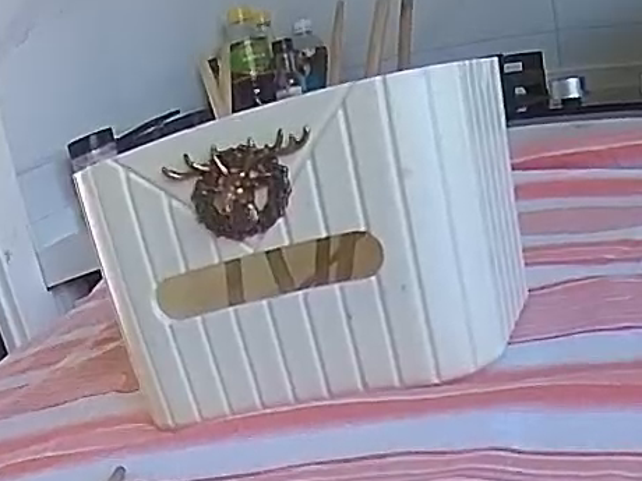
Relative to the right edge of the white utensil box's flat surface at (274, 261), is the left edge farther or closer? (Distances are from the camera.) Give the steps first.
Normal (right, down, forward): (-0.32, 0.25, -0.91)
Result: Farther
